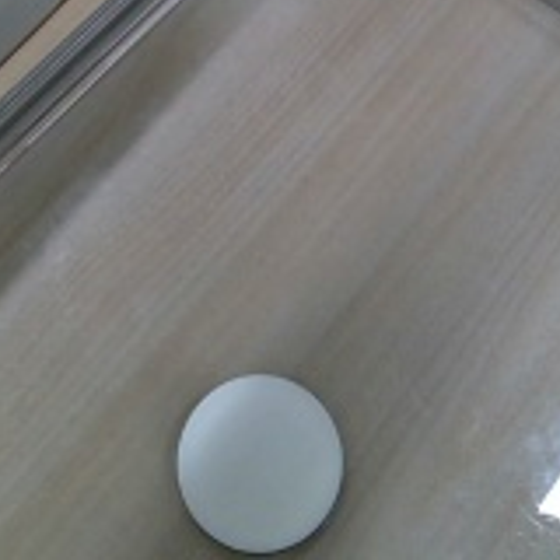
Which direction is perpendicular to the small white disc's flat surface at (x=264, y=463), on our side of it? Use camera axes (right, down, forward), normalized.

[0.02, -0.18, -0.98]

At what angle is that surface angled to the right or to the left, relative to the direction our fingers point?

1 deg right

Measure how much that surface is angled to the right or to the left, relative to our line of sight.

0 deg

